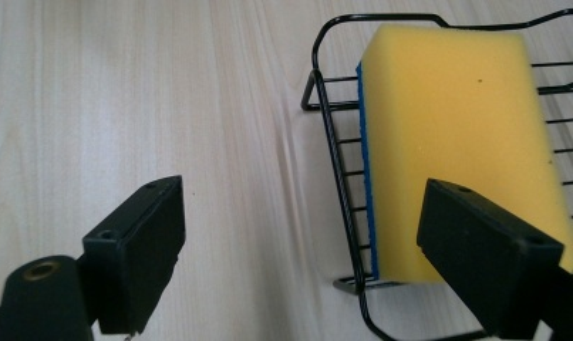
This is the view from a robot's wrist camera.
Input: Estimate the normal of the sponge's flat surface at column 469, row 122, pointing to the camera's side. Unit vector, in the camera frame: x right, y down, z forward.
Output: [0.13, -0.23, -0.96]
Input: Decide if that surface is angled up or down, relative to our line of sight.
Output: up
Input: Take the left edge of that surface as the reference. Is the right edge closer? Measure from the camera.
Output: no
